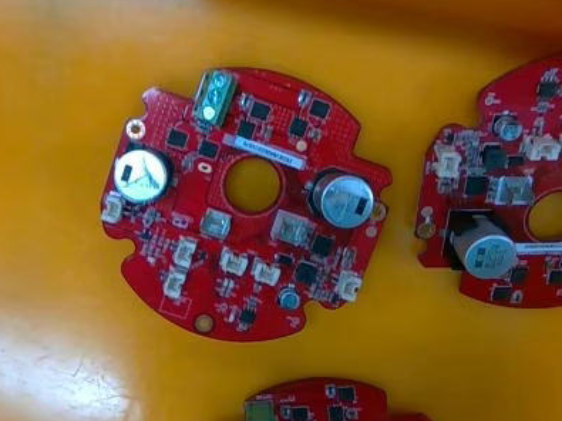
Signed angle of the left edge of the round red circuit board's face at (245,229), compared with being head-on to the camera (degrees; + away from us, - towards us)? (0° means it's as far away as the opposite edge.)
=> -4
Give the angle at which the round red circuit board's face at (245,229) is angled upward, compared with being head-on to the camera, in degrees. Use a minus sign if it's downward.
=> -10
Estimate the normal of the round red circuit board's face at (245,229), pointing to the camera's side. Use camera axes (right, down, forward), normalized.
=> x=0.14, y=0.15, z=-0.98
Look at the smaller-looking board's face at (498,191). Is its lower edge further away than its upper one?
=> yes
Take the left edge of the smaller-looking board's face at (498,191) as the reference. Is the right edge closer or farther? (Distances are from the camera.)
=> farther
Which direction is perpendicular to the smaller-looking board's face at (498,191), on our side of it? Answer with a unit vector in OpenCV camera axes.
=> x=0.08, y=0.44, z=-0.89
